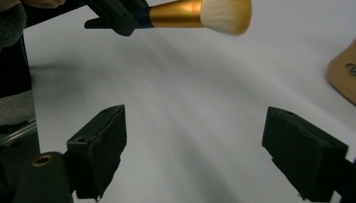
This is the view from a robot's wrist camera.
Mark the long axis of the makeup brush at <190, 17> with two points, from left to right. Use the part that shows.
<131, 15> and <250, 19>
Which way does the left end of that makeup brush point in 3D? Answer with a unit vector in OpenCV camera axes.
[-0.90, -0.21, 0.38]
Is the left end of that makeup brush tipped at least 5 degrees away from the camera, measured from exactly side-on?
yes
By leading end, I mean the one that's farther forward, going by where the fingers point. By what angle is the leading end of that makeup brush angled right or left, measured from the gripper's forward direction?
64 degrees left
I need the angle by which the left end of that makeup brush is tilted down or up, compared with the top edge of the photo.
2 degrees up
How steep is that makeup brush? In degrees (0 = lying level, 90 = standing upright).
1 degree
